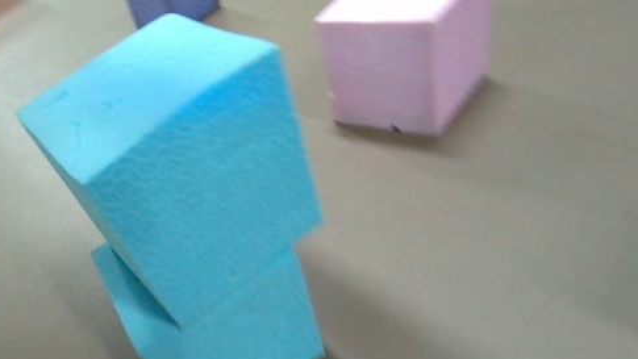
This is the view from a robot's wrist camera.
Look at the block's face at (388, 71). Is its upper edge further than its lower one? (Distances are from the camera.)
No
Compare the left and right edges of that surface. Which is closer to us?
The right edge
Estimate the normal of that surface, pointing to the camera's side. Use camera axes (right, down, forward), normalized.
x=-0.53, y=0.56, z=-0.64
